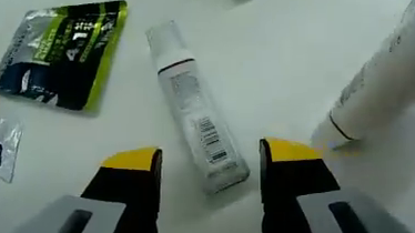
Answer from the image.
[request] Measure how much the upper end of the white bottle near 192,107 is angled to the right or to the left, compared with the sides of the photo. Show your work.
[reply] Ends: upper 157,25; lower 231,186
Result: 25 deg left
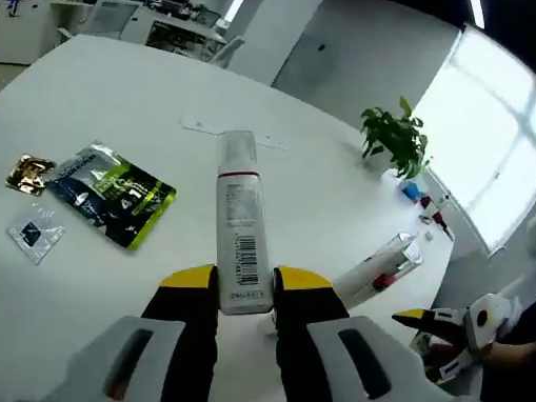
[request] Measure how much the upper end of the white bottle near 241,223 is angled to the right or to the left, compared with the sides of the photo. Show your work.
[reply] Ends: upper 237,130; lower 245,314
Result: 2 deg left
